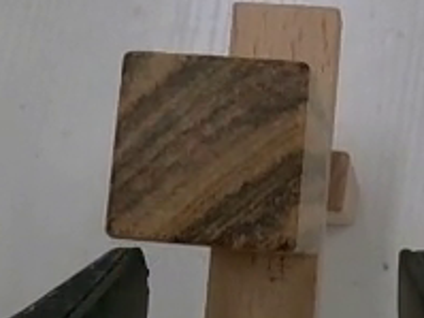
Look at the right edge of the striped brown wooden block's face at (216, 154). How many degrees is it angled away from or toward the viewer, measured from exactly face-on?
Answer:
toward the viewer by 9°
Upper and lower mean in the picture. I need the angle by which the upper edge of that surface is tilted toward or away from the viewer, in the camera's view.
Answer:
away from the viewer by 6°
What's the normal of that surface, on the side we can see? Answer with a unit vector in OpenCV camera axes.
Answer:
x=-0.17, y=-0.09, z=-0.98
